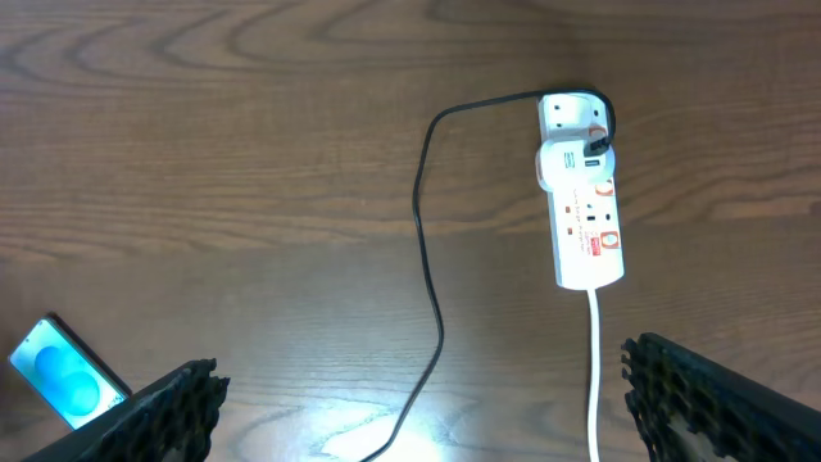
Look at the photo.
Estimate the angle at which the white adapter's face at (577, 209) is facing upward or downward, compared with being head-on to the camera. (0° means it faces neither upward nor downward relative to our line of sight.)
Up by 5°.
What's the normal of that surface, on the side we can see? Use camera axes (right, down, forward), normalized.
(-0.10, -0.03, -0.99)
